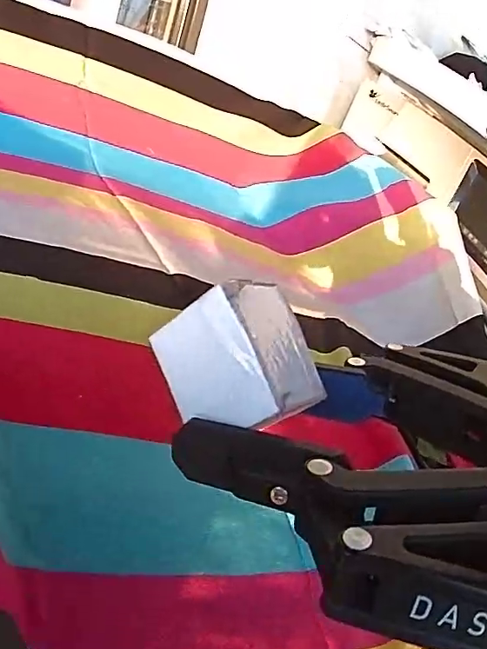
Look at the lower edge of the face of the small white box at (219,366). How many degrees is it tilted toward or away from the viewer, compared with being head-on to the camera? toward the viewer by 1 degree
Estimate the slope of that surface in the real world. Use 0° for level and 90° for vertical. 73 degrees
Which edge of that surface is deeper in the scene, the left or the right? the left edge
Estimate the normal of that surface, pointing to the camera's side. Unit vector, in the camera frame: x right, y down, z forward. [-0.28, -0.08, -0.96]
